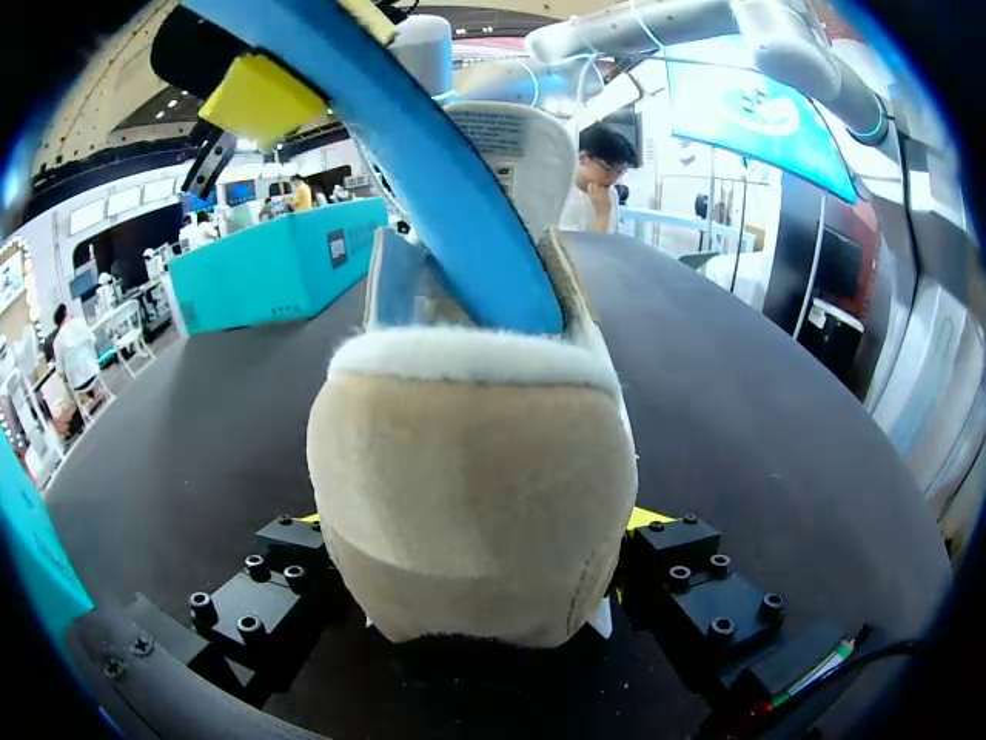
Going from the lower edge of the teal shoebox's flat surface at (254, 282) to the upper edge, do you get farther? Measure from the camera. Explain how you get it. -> Normal (right, down, forward): x=-0.01, y=0.55, z=-0.84
Result: Nope
